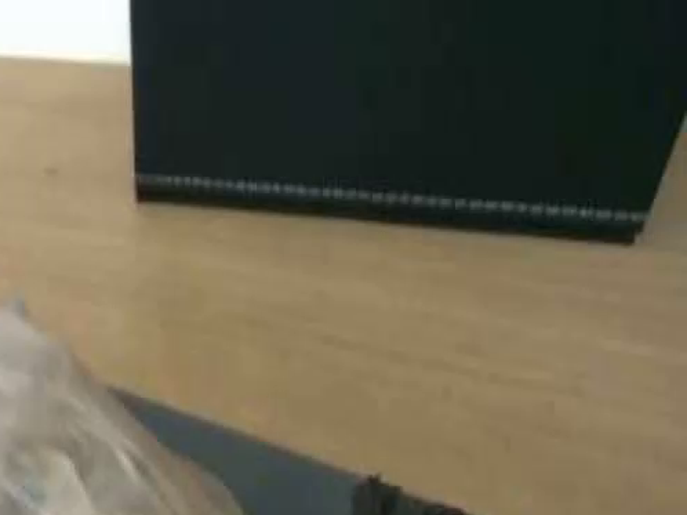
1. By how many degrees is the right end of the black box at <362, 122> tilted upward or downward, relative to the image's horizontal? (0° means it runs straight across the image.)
3 degrees down
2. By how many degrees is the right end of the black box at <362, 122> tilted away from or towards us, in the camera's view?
2 degrees towards
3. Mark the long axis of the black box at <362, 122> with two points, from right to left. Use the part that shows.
<677, 137> and <124, 109>
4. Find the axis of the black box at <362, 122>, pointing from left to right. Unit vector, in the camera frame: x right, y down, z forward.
x=0.99, y=0.15, z=-0.03
